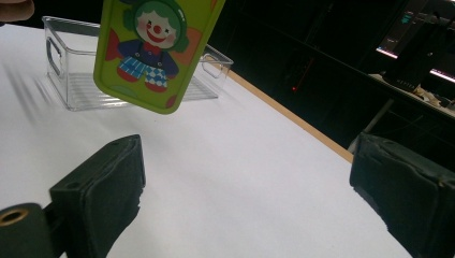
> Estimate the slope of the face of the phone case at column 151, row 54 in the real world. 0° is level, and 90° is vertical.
84°
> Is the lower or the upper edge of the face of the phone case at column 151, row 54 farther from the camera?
the lower edge
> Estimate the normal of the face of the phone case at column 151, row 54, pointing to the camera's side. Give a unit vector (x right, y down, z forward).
[0.01, 0.62, -0.78]
